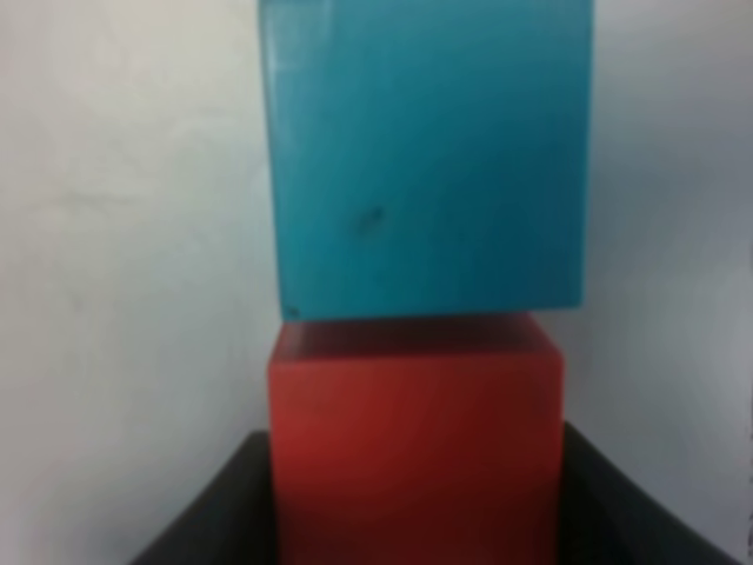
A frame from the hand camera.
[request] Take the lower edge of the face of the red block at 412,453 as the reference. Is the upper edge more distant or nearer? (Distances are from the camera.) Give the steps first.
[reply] Normal (right, down, forward): [0.03, 0.22, -0.98]
Result: nearer
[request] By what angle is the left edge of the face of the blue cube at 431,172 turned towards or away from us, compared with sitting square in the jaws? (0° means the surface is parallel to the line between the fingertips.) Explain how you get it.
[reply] Normal (right, down, forward): [0.06, 0.22, -0.97]
Line between the fingertips: [1.00, -0.01, 0.00]
Result: towards by 3°
